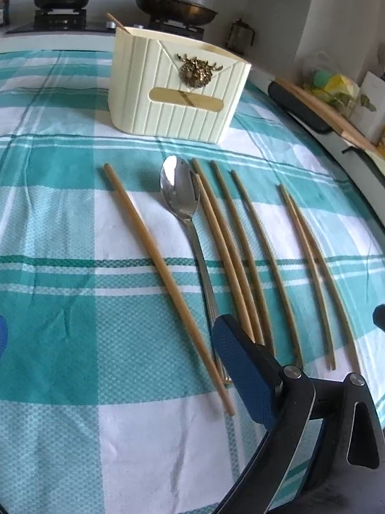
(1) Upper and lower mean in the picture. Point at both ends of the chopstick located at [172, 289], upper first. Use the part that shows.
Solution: [105, 164] and [232, 415]
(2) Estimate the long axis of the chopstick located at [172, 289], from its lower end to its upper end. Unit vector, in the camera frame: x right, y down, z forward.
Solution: x=-0.48, y=-0.79, z=0.38
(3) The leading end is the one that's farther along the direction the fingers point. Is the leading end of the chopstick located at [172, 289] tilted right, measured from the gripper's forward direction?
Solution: No
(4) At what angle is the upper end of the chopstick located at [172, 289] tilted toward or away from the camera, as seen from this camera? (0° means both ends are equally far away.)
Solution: Away by 25°
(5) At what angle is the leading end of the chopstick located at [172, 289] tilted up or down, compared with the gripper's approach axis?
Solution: Up by 39°
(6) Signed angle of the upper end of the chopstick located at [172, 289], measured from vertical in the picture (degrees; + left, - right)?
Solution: 27
